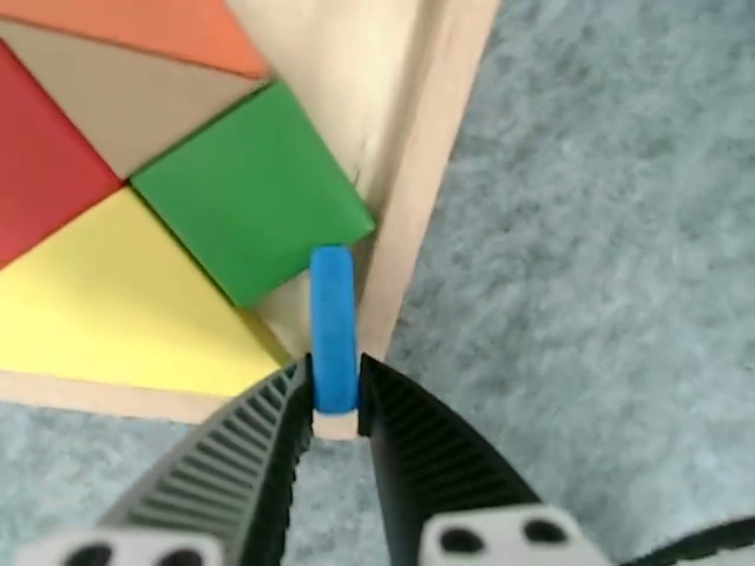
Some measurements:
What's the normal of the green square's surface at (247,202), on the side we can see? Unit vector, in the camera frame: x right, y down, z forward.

(0.14, 0.56, -0.81)

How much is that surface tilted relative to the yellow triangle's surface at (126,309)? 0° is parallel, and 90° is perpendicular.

1 degree

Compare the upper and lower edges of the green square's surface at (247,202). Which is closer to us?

the upper edge

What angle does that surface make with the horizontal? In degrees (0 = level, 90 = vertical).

2 degrees

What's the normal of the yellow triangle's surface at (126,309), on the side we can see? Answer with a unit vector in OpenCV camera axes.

(0.14, 0.54, -0.83)

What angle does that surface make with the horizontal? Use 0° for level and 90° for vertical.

4 degrees

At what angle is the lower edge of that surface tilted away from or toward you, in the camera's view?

37 degrees away from me

